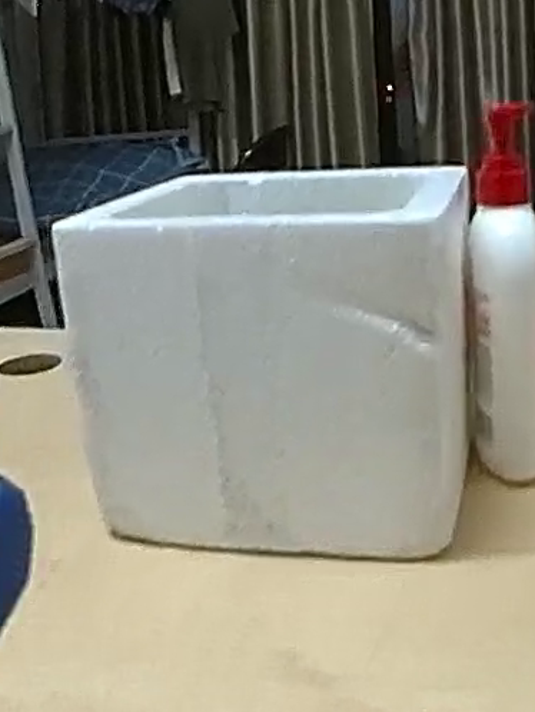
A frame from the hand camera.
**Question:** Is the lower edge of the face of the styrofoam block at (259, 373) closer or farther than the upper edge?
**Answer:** farther

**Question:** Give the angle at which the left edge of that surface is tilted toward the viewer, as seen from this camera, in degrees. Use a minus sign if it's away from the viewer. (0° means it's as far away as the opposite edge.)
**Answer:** -17

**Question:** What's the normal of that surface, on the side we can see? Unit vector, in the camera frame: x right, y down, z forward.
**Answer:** (-0.27, 0.33, -0.90)

